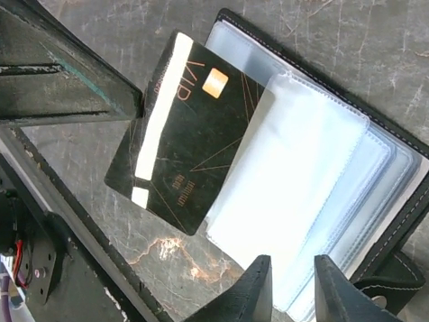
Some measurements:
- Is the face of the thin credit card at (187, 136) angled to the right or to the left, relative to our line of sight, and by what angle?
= 20 deg to the left
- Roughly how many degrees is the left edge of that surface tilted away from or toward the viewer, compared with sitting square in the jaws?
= 4 deg away from the viewer
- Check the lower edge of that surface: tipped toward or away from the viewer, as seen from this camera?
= away from the viewer
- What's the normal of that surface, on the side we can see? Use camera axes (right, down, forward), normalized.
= [-0.27, 0.21, -0.94]
